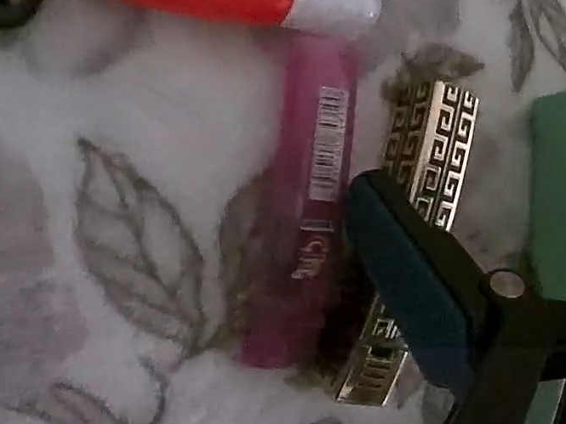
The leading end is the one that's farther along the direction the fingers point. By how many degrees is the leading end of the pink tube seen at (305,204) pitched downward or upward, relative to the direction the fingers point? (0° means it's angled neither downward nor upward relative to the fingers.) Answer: Upward by 61°.
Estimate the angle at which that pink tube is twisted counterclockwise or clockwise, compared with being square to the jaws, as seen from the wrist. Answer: Clockwise by 10°.
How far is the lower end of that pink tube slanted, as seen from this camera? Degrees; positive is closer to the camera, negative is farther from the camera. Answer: -4
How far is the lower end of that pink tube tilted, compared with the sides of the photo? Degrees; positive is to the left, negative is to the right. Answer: 8
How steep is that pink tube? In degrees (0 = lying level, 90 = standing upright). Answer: 0°.
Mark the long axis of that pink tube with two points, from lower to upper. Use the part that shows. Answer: (274,370) and (322,36)
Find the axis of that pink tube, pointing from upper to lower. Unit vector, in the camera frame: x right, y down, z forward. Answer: (-0.13, 0.99, 0.08)
